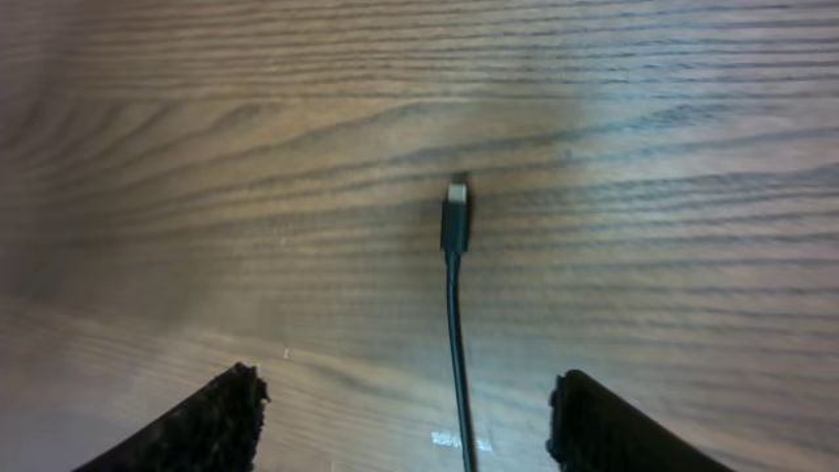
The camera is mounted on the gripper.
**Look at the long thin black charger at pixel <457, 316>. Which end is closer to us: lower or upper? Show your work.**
Ends: upper <449, 179>; lower <465, 471>
Axis, lower to upper (right, down, forward): [-0.07, -0.98, -0.21]
Result: upper

